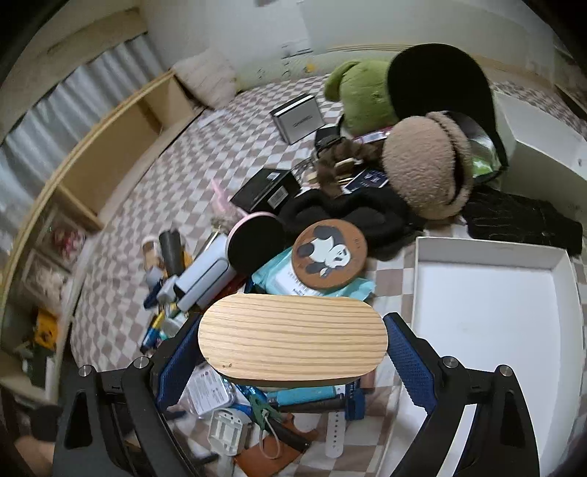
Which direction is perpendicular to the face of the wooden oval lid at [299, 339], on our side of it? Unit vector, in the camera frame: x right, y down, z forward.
(0.09, -0.71, -0.70)
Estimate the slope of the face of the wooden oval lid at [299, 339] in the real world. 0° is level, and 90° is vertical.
23 degrees
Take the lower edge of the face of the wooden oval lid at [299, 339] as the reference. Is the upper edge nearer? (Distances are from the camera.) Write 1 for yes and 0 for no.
0
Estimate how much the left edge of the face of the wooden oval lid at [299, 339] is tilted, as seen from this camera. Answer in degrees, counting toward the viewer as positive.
7
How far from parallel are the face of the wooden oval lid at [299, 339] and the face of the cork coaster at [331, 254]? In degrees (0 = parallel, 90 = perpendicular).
29 degrees
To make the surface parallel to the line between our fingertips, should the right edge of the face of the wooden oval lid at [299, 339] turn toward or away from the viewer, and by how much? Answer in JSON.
{"turn": "toward", "degrees": 5}
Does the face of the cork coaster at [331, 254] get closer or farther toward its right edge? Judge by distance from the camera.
closer
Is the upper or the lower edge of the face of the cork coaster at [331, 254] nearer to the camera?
lower
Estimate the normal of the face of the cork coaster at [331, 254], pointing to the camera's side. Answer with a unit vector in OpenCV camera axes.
(-0.36, -0.49, -0.79)
